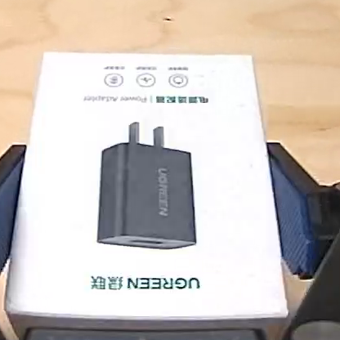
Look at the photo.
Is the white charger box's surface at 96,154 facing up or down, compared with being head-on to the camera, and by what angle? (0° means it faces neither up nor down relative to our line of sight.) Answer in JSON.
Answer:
{"direction": "up", "degrees": 39}
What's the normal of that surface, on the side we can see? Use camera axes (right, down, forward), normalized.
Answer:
[0.04, -0.60, -0.80]
